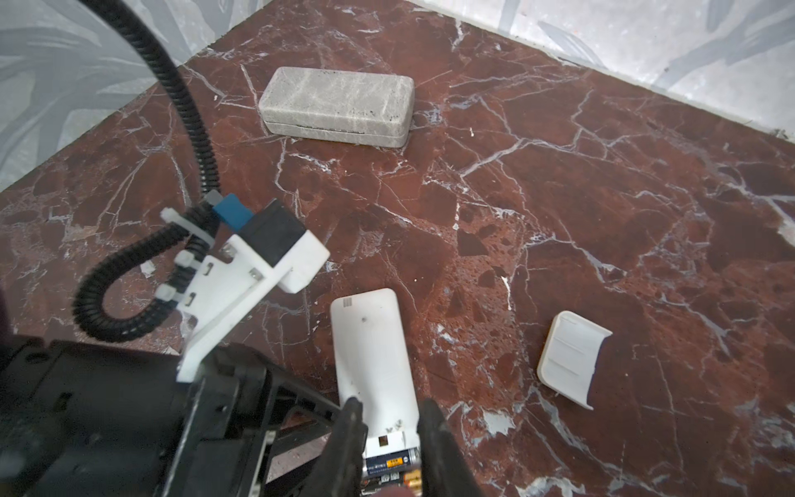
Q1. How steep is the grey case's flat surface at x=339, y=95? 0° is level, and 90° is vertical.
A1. 0 deg

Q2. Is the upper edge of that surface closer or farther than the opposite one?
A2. farther

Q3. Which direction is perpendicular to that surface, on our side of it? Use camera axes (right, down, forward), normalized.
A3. x=-0.05, y=-0.42, z=-0.91

